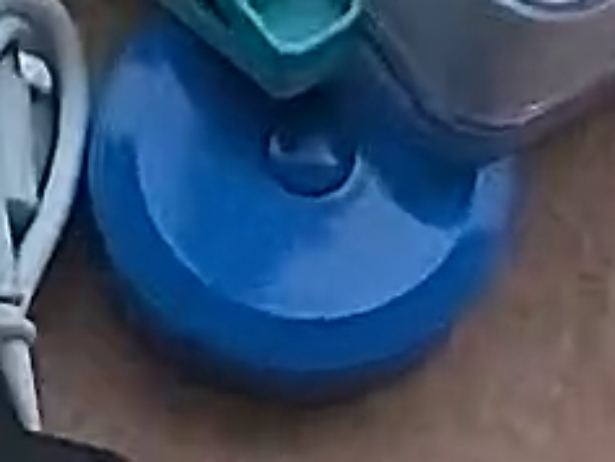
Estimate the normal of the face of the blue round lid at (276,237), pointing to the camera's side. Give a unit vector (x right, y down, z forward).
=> (0.12, -0.35, -0.93)
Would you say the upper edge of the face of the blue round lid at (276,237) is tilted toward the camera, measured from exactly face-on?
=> No
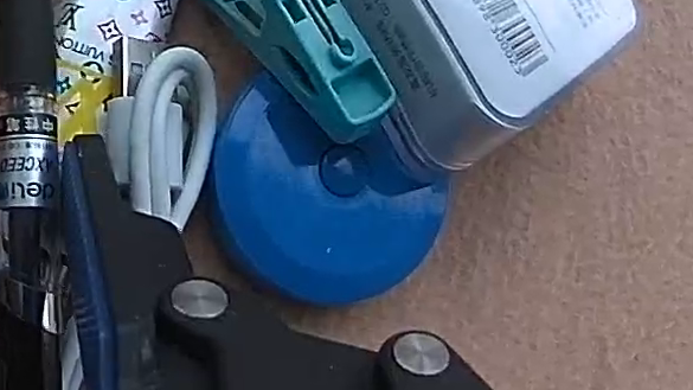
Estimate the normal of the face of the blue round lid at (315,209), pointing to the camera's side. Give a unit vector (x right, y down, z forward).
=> (0.37, -0.16, -0.91)
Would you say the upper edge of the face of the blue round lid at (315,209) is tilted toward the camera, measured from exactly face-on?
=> No
